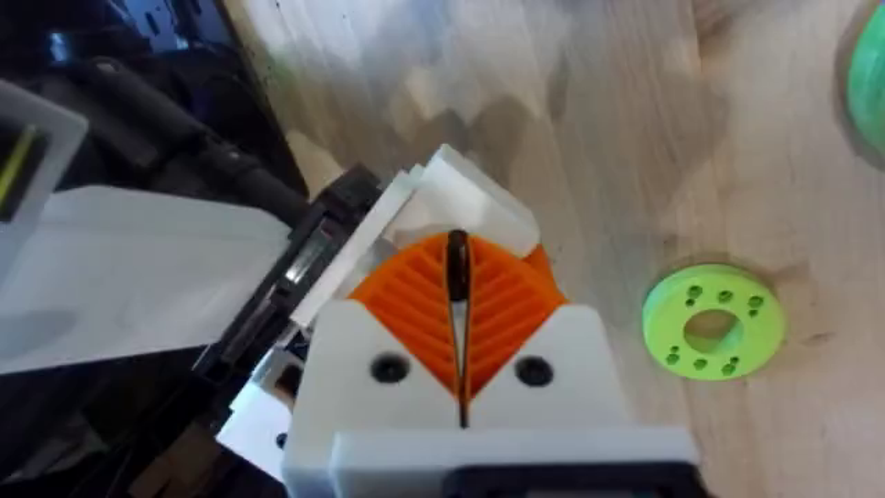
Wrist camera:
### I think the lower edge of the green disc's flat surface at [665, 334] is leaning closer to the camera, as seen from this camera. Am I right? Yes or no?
No

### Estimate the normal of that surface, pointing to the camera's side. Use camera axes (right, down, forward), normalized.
[-0.26, 0.43, -0.86]

